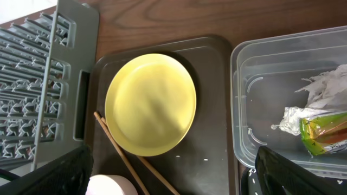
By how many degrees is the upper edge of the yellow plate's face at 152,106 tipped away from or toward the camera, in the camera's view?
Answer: 7° away from the camera.
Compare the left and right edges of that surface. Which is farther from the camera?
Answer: The left edge.
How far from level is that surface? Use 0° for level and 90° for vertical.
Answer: 1°.
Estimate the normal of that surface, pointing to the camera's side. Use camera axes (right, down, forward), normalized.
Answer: x=-0.37, y=-0.16, z=-0.92
